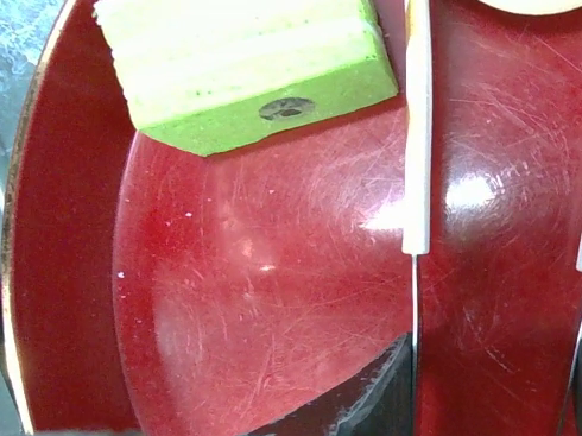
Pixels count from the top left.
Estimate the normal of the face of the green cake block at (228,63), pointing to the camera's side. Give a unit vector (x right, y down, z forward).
(-0.38, -0.08, -0.92)
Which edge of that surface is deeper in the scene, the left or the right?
Left.
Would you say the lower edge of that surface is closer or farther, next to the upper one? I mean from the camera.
Closer.
